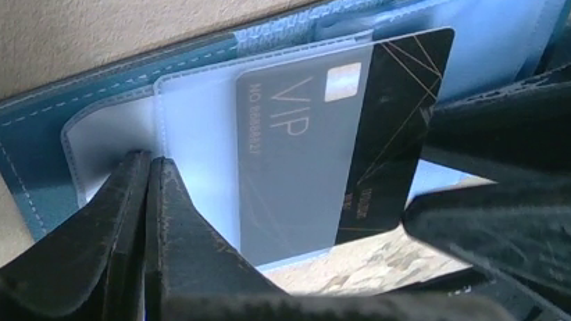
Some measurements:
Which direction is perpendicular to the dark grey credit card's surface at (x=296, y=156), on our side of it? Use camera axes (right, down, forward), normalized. x=0.35, y=0.69, z=-0.63
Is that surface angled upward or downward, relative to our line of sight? Down.
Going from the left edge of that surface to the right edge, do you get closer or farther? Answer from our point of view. Farther.
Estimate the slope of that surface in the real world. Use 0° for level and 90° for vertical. 9 deg.
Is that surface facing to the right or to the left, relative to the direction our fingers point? Right.
